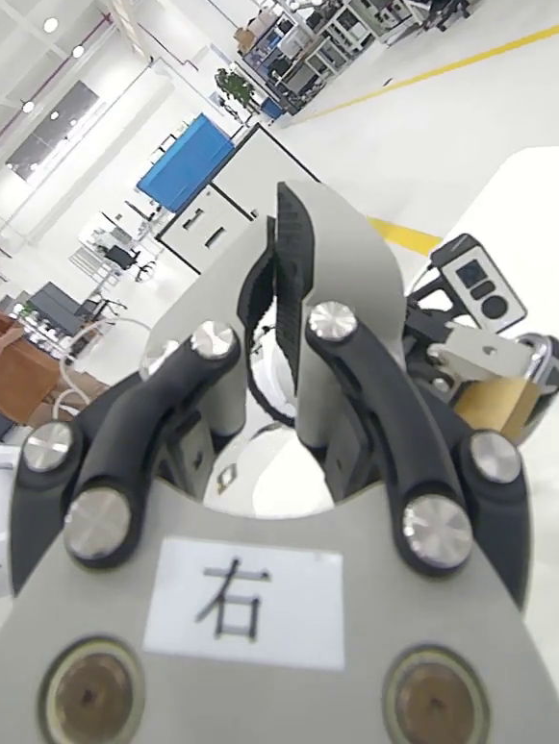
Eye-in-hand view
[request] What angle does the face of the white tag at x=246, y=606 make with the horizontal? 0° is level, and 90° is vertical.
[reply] 54 degrees
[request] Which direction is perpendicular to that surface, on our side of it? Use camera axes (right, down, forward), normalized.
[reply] (0.06, -0.49, -0.87)
